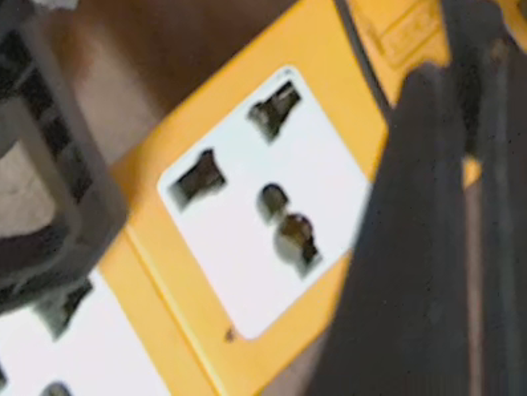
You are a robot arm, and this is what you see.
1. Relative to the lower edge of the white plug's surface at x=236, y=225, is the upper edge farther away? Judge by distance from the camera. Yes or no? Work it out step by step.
Normal (right, down, forward): [-0.11, 0.26, -0.96]
Result: no
